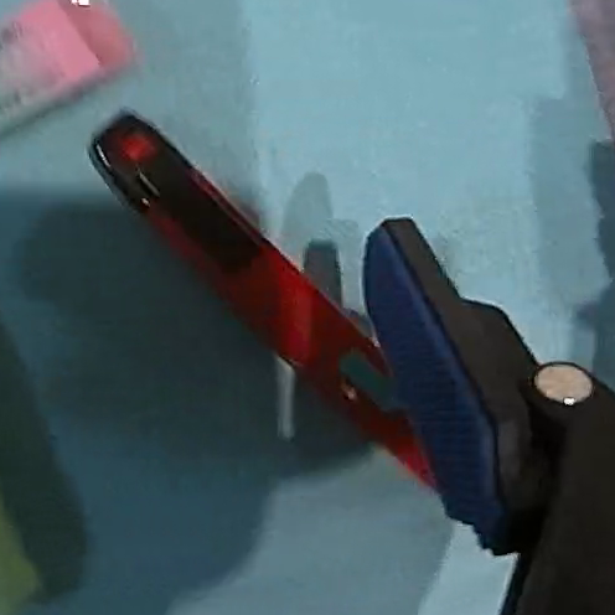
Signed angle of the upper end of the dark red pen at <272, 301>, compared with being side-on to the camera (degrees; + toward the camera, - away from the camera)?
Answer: 10
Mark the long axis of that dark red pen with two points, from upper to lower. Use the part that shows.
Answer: <112, 120> and <435, 474>
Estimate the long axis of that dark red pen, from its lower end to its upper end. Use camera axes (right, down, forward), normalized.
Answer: [-0.66, -0.73, -0.20]
